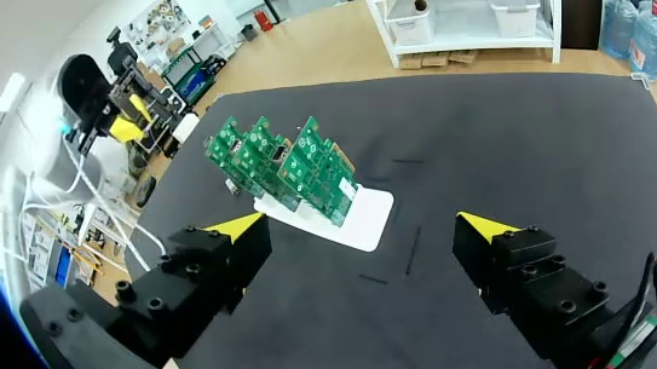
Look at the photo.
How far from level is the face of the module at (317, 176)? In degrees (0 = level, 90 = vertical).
90°
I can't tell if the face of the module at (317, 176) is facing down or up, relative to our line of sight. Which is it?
down
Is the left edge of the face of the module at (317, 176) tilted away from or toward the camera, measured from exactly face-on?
toward
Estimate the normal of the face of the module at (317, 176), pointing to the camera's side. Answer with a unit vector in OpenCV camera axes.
(0.78, 0.17, -0.61)
